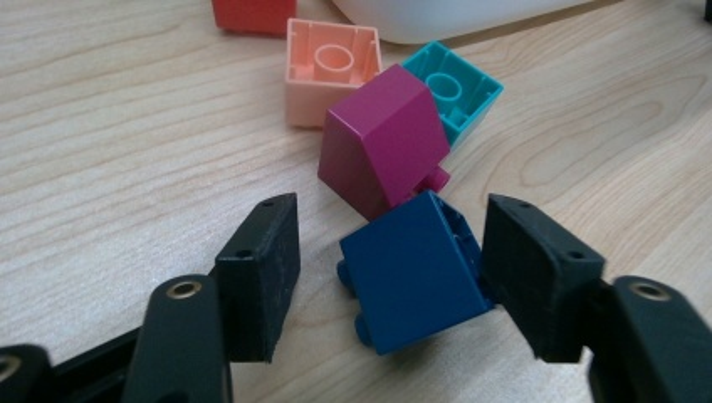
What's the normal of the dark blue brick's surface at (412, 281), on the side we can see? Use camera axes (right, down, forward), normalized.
[-0.46, -0.18, -0.87]

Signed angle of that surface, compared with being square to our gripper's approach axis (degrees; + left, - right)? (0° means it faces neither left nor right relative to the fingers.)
31

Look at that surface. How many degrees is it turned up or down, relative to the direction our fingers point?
29 degrees up

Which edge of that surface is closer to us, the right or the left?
Right

